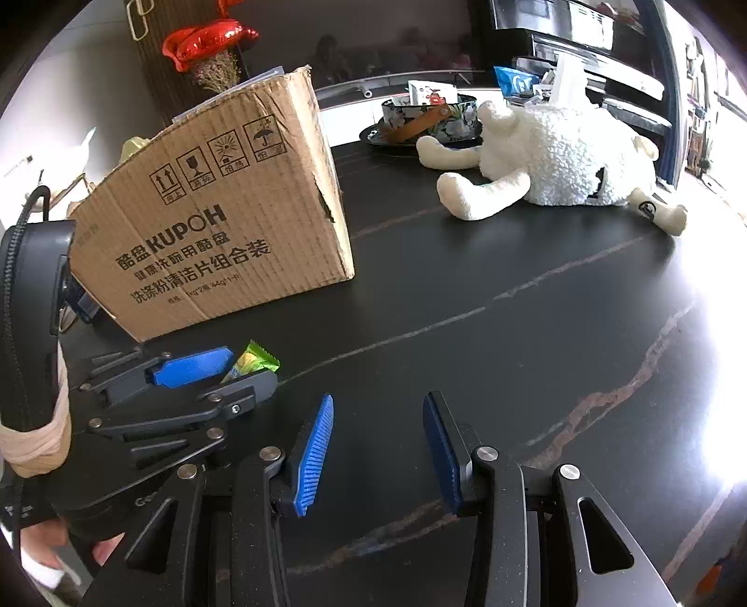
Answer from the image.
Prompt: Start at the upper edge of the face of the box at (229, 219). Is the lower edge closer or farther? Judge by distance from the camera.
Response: Farther.

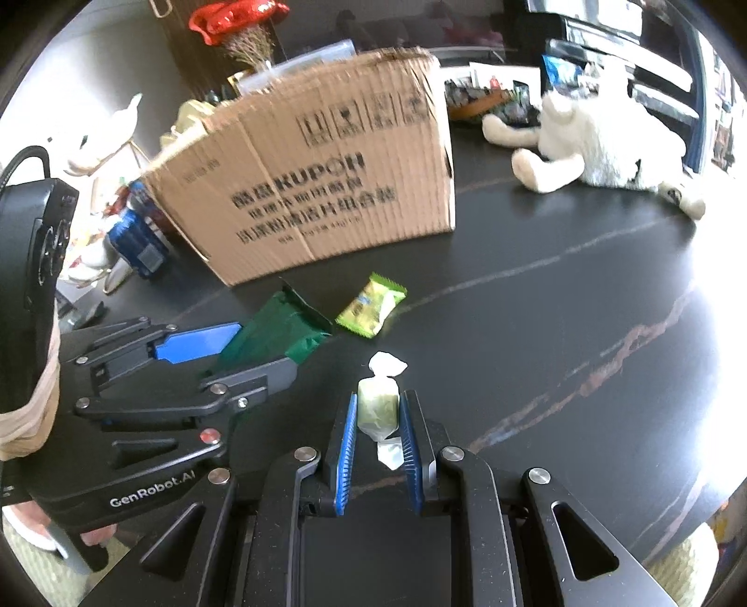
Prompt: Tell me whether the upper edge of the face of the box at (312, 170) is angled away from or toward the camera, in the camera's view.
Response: Toward.

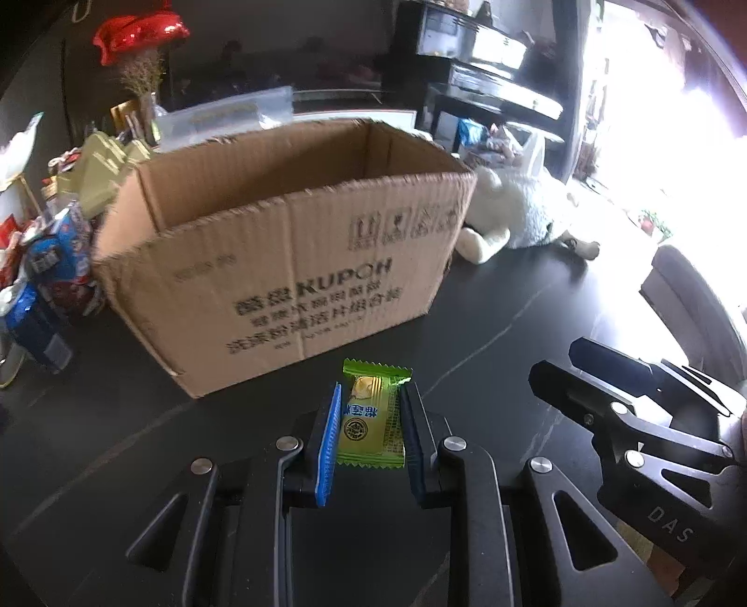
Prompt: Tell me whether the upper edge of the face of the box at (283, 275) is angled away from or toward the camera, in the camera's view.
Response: Toward.

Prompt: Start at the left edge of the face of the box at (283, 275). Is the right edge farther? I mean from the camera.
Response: Yes.

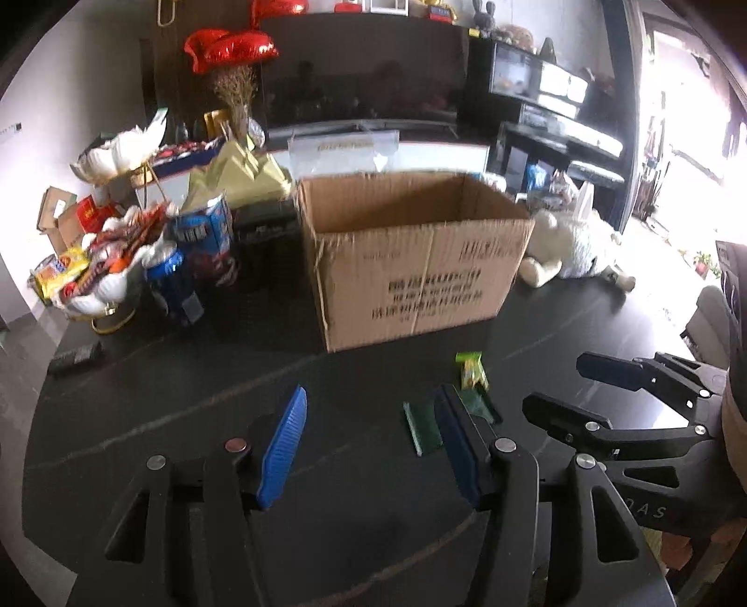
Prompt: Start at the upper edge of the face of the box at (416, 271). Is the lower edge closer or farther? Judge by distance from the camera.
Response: Farther.

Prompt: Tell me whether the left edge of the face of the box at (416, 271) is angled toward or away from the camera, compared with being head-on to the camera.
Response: Toward.

